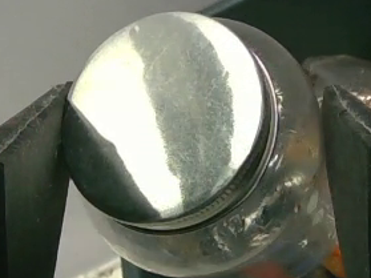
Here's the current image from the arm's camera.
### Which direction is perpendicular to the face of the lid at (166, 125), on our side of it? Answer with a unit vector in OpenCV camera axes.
x=-0.36, y=-0.24, z=-0.90

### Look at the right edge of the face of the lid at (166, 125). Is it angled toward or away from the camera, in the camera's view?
toward

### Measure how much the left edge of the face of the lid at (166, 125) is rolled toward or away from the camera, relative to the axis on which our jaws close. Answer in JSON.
{"direction": "away", "degrees": 16}

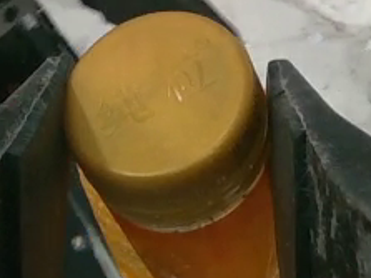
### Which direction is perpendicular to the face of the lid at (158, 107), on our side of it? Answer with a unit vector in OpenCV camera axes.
x=-0.18, y=-0.44, z=-0.88

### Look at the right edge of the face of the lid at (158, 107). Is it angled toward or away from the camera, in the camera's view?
toward

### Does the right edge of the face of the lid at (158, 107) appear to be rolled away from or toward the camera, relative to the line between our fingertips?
toward

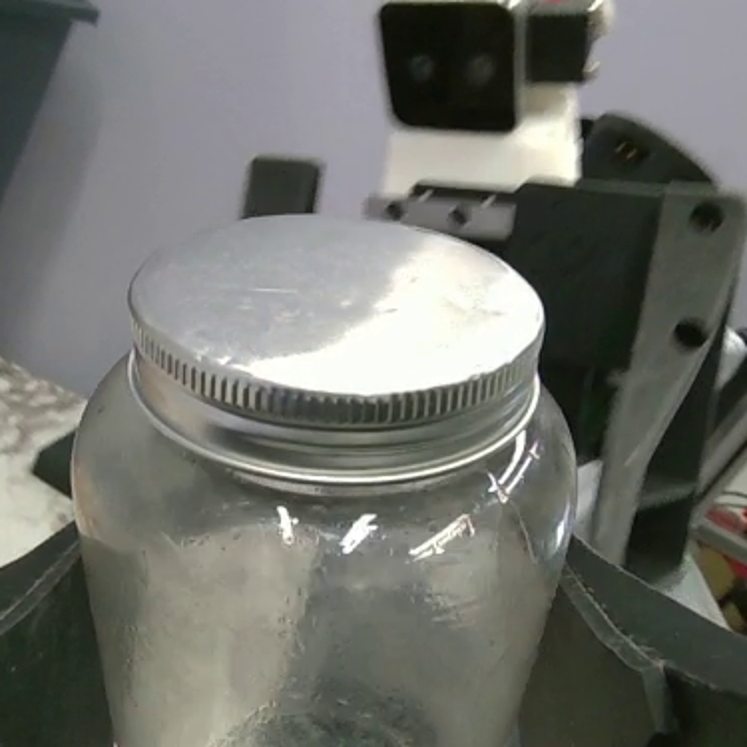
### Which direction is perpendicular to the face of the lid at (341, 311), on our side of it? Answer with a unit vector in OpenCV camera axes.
x=0.09, y=-0.86, z=-0.51

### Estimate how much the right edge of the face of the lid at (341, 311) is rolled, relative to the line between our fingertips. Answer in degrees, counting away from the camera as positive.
5

